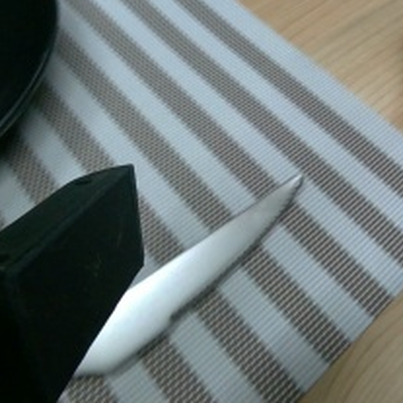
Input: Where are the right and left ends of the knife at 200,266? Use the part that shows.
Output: 303,179 and 73,373
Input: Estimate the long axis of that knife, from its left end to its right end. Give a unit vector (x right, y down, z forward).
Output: x=0.77, y=-0.60, z=0.19
